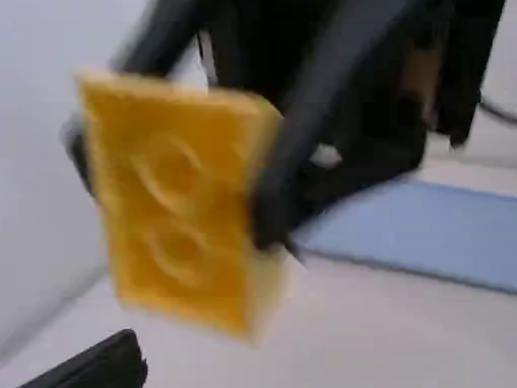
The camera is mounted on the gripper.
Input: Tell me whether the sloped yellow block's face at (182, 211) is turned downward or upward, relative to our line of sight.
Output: Down
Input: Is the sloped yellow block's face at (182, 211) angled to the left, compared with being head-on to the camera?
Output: Yep
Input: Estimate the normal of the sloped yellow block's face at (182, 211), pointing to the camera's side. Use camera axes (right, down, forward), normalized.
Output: (-0.40, 0.35, -0.85)
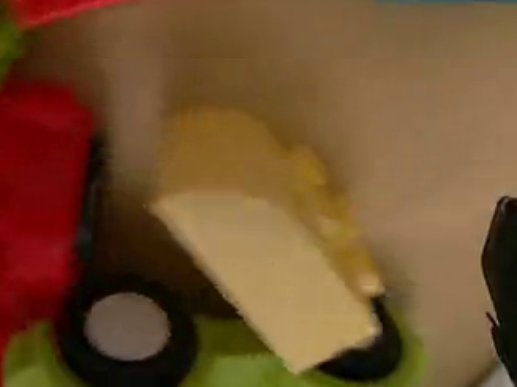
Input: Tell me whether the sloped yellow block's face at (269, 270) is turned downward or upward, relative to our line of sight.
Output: Down
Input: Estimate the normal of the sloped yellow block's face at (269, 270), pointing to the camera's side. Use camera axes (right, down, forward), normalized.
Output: (0.15, 0.52, -0.84)
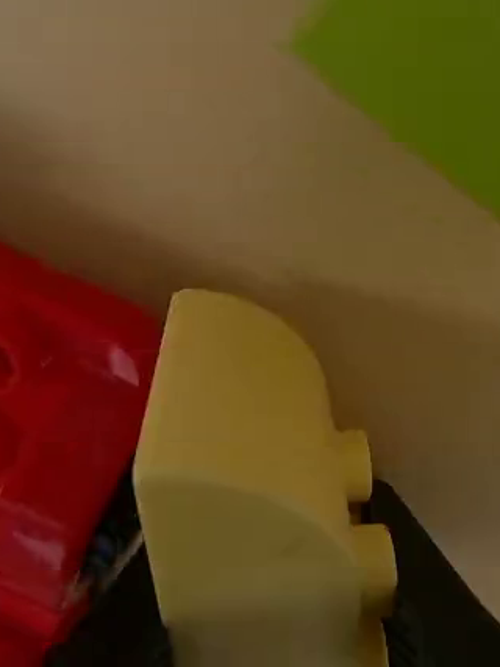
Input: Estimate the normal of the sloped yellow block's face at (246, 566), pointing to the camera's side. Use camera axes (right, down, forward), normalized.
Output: (-0.03, 0.43, -0.90)
